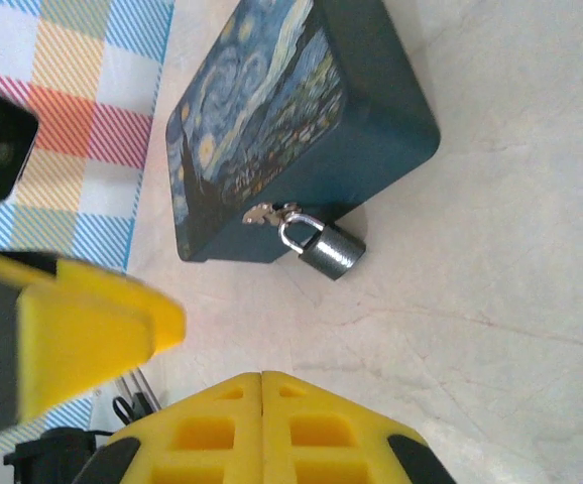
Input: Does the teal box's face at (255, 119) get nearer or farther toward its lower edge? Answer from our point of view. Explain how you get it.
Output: Normal (right, down, forward): x=-0.76, y=-0.08, z=-0.64
Result: Nearer
